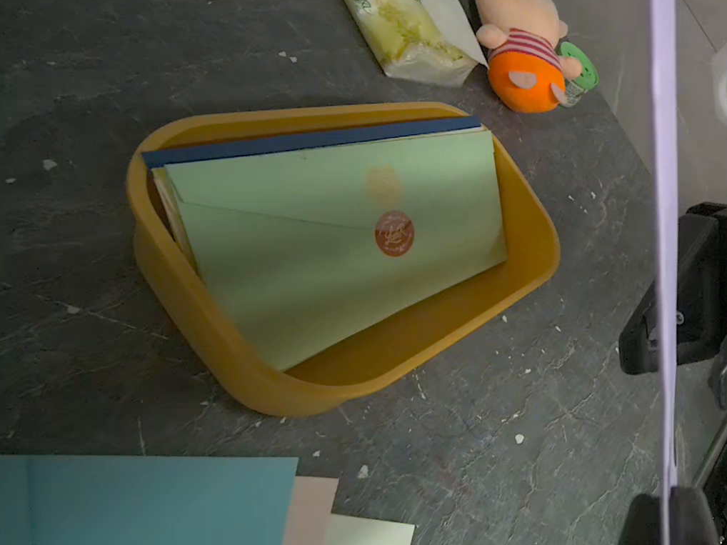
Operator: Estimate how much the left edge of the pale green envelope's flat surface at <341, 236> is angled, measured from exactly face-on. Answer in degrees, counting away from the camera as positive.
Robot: -35
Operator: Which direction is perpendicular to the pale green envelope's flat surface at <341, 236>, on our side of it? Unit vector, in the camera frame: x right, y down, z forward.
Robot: (0.59, 0.06, -0.80)
